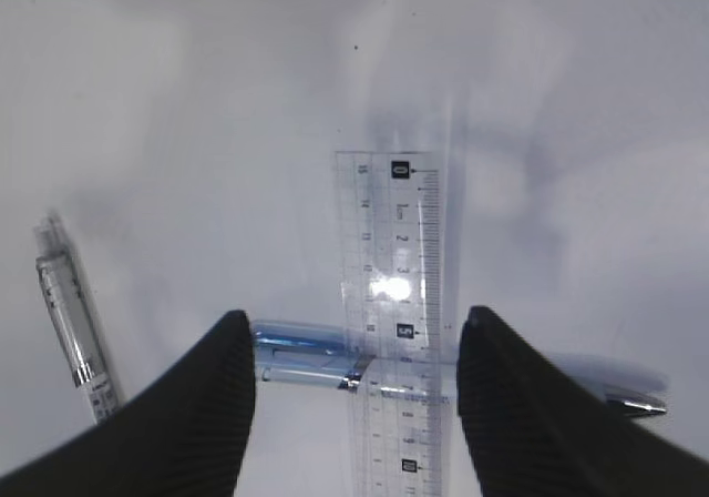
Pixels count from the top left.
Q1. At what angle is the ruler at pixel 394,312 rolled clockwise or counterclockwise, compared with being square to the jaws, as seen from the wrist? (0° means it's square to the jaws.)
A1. 4° CCW.

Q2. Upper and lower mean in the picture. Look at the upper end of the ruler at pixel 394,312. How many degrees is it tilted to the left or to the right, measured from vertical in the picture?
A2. 2° left.

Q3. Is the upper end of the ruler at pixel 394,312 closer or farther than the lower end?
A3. Closer.

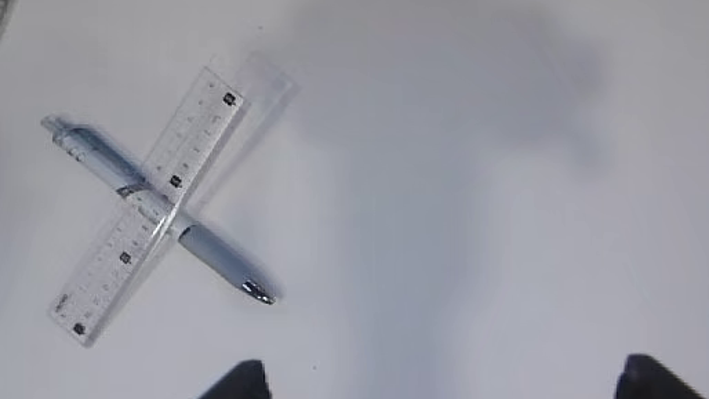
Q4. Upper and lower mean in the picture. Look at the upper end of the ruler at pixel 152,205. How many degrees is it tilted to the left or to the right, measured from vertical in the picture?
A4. 32° right.

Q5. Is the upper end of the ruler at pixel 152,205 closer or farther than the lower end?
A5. Closer.

